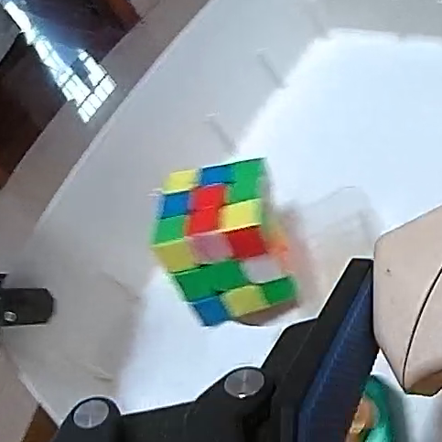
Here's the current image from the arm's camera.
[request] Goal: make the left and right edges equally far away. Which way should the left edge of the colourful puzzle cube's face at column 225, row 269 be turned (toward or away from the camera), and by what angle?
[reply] Turn it toward the camera by 1°.
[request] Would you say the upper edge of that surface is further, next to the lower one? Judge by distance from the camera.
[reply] No.
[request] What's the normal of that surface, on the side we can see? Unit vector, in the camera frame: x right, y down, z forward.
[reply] x=-0.04, y=0.63, z=-0.78
